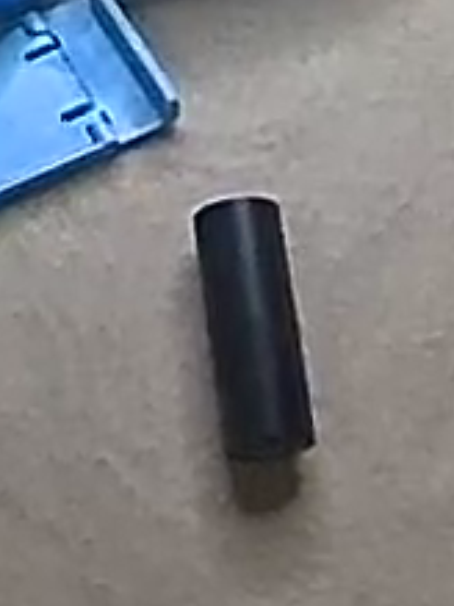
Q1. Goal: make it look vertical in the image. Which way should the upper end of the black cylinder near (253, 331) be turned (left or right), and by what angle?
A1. turn it 9° right

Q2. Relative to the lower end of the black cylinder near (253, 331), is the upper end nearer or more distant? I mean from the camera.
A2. more distant

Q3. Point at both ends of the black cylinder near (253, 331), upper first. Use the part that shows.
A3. (231, 198) and (275, 464)

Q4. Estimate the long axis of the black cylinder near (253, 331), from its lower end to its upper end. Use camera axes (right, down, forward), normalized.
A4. [-0.15, -0.94, 0.29]

